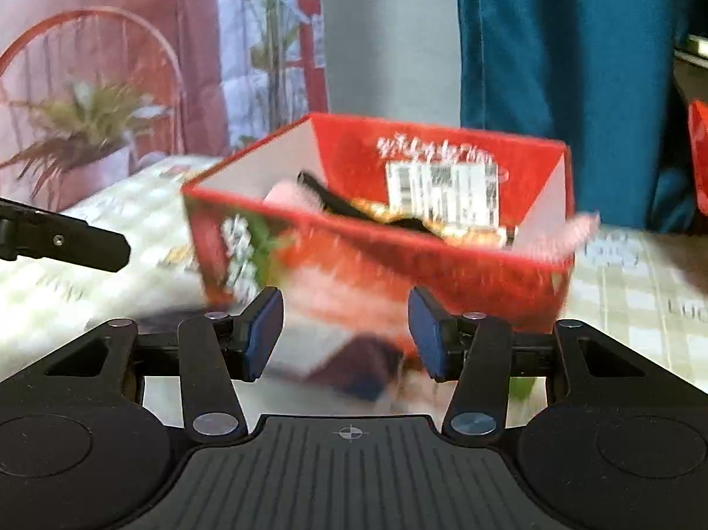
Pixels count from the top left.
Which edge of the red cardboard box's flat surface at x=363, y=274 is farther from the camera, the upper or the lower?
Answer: Lower
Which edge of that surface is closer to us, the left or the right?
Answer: Right
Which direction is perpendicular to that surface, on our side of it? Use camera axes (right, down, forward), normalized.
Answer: (-0.43, 0.53, -0.73)
